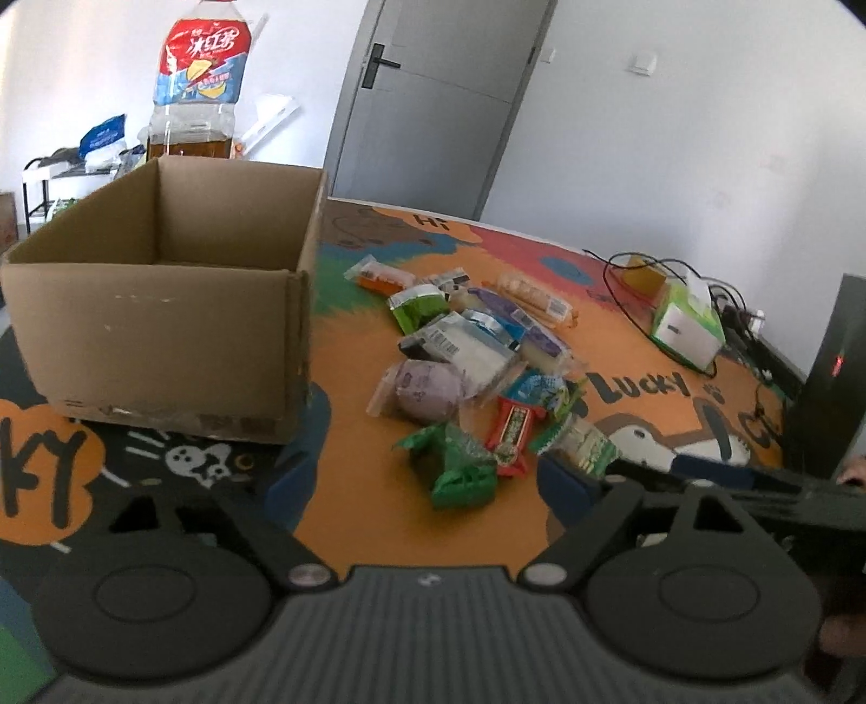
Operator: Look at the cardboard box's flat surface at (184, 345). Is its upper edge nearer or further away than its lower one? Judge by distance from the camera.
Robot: Nearer.
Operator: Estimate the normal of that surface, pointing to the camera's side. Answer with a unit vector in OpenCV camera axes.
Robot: [0.17, 0.61, -0.77]
